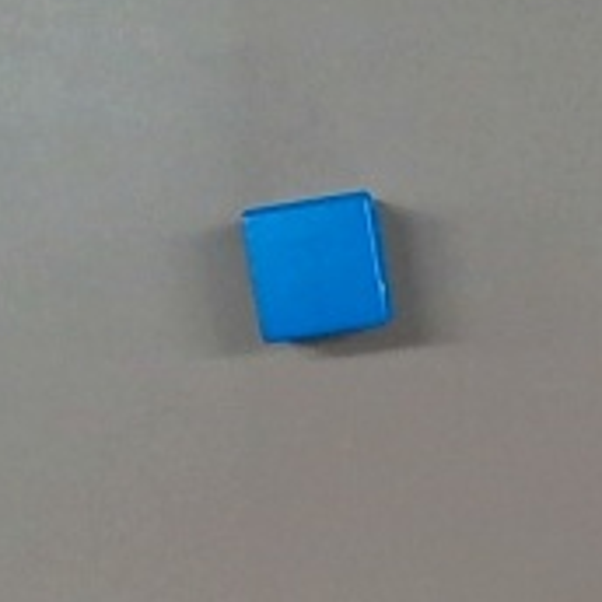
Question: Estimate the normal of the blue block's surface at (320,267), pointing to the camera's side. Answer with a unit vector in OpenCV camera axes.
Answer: x=-0.23, y=0.06, z=-0.97

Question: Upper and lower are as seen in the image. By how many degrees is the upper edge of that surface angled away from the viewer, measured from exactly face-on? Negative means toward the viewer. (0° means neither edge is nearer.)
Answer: -2

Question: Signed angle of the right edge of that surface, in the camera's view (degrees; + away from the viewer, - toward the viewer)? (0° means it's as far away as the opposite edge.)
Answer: -13

